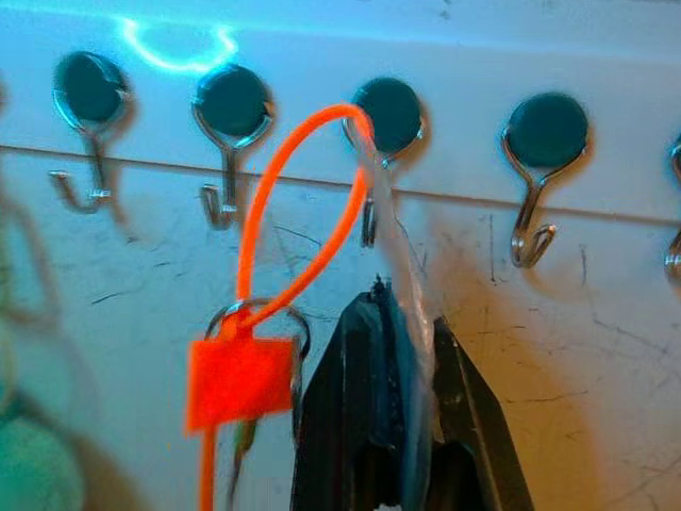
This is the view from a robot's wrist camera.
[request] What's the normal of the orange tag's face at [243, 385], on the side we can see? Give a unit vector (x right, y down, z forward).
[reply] [0.17, -0.03, -0.99]
